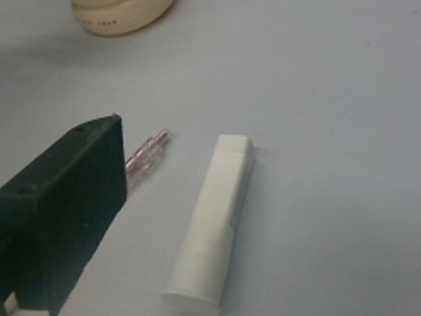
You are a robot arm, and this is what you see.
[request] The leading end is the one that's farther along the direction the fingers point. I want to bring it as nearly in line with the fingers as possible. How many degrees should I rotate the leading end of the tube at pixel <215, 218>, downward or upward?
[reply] turn it down by 31°
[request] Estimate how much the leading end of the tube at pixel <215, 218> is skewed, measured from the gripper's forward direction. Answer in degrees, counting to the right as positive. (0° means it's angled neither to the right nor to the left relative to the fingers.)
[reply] 15
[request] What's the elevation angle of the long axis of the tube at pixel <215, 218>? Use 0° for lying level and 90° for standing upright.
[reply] 2°
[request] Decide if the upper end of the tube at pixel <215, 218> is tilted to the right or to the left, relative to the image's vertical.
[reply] right
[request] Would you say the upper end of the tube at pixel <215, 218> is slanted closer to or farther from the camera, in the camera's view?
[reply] farther
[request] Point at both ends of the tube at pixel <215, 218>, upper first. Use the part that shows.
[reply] <240, 134> and <187, 314>
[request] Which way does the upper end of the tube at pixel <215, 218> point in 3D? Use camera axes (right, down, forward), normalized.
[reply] x=0.27, y=-0.80, z=0.54
